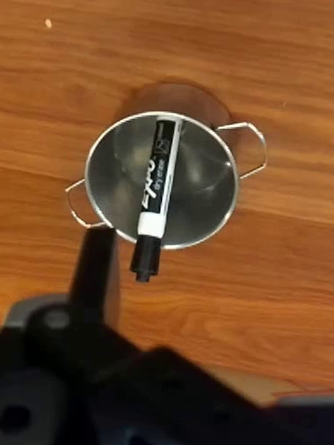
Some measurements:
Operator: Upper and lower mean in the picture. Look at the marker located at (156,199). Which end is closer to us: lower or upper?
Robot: lower
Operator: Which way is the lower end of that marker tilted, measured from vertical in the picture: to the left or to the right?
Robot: left
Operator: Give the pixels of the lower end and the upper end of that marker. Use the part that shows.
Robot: (142,282) and (170,116)
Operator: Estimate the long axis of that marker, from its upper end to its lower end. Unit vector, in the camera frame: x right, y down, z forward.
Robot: [-0.16, 0.97, -0.19]
